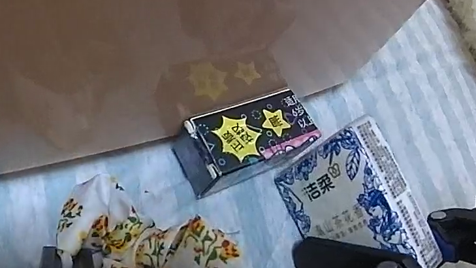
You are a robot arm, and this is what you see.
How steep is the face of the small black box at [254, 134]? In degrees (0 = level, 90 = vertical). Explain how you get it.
Normal (right, down, forward): [0.40, -0.45, -0.80]
Up: [0.44, -0.48, -0.76]
Result: 4 degrees.
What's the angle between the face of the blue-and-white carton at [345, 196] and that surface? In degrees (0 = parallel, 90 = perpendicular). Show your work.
Normal (right, down, forward): [-0.68, 0.20, -0.71]
Other normal: [0.40, -0.45, -0.80]
Result: 78 degrees.
